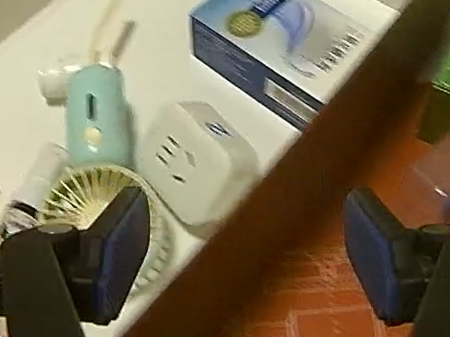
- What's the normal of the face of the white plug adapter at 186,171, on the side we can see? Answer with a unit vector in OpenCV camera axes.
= x=-0.56, y=0.08, z=-0.83
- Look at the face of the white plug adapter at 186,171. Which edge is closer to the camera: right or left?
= the right edge
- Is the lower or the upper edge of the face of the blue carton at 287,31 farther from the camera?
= the upper edge
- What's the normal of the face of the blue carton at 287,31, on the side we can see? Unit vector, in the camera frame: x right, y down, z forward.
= x=-0.02, y=-0.49, z=-0.87
